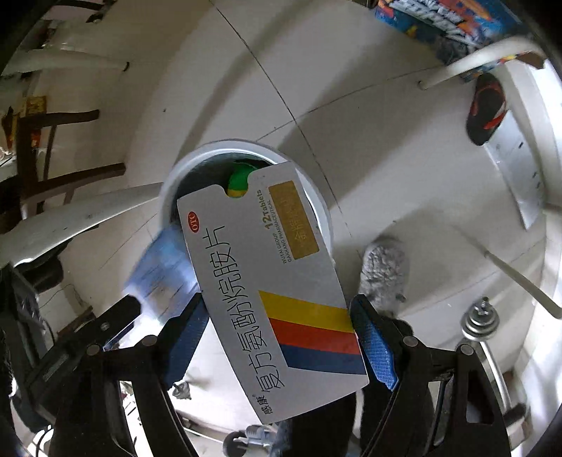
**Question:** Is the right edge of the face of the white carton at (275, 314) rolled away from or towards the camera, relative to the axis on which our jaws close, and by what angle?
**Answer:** away by 2 degrees

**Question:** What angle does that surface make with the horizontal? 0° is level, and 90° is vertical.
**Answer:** 33 degrees

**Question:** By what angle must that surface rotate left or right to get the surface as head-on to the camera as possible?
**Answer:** turn it left by 1 degree

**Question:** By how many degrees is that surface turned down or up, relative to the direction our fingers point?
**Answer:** up by 24 degrees

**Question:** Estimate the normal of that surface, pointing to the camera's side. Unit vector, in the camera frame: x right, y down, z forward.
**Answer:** (0.04, -0.20, -0.98)

